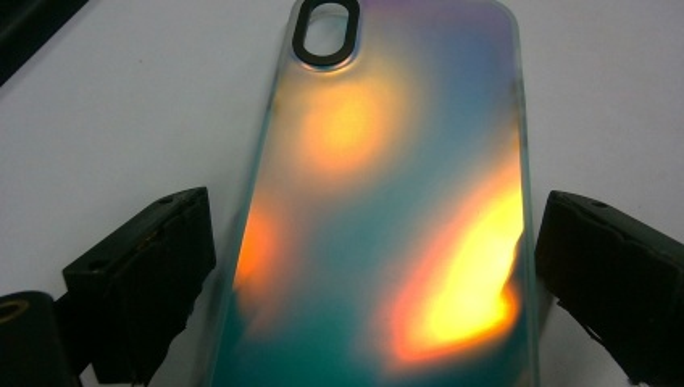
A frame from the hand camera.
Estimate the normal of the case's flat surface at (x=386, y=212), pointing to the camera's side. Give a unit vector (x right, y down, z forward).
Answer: (-0.01, -0.32, -0.95)
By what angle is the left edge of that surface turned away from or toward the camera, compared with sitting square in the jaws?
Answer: 0°.
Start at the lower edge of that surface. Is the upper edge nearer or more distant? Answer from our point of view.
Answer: More distant.
